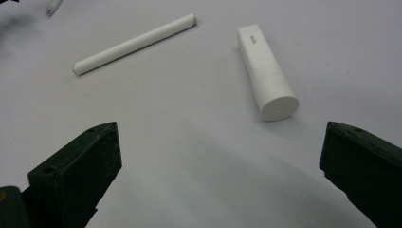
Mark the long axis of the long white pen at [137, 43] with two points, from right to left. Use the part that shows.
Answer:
[196, 18] and [73, 71]
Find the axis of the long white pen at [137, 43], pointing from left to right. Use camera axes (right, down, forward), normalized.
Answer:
[0.91, -0.41, 0.05]
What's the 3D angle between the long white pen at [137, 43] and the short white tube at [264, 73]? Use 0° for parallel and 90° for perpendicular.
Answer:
75°.
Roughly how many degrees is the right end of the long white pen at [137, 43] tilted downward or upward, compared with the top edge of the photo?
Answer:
Upward by 23°.
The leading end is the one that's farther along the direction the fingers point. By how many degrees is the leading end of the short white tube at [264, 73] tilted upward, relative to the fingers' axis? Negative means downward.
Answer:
36
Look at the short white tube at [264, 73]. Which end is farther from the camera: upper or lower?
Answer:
The upper end.
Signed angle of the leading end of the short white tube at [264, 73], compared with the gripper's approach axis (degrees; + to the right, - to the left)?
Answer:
-6
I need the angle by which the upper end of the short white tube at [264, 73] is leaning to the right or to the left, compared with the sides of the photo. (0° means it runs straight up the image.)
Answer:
To the left by 22°.
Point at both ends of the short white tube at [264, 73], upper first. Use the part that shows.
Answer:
[244, 25] and [283, 119]
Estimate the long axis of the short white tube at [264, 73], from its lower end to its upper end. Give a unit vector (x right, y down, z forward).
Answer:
[-0.09, -0.79, 0.60]
